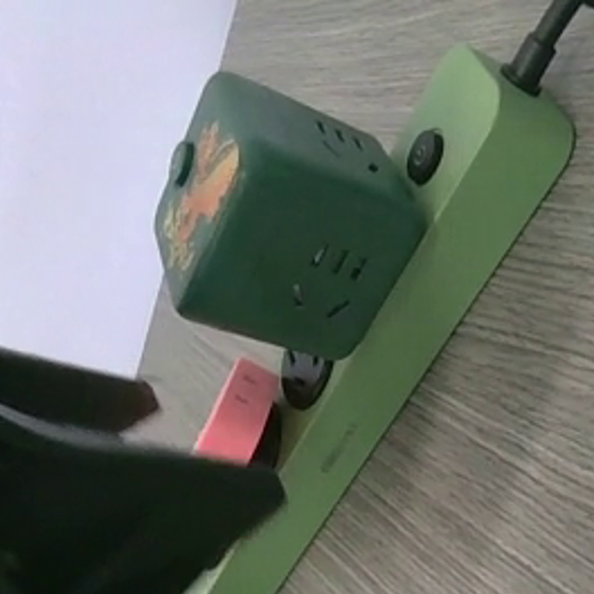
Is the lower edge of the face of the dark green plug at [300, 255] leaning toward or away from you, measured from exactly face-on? Away.
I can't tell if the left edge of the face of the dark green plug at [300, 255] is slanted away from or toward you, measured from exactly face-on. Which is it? Toward.
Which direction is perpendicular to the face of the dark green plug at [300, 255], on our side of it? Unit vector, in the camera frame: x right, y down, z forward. [0.28, 0.57, -0.78]
